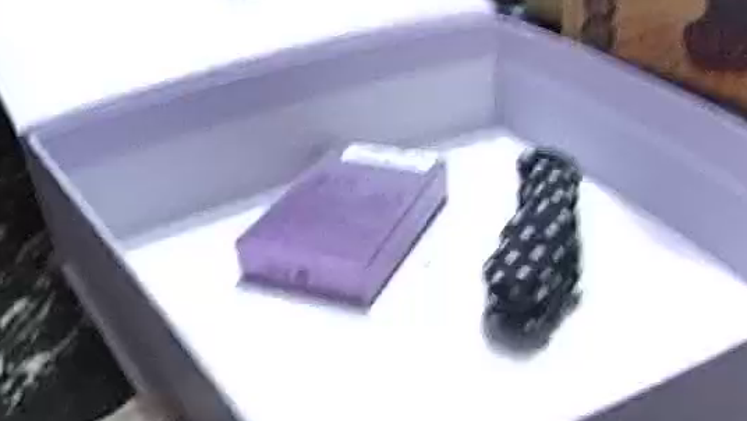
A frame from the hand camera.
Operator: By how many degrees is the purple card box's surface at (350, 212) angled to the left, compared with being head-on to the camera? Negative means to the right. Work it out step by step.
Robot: Normal (right, down, forward): [-0.04, -0.87, -0.50]
Result: 6
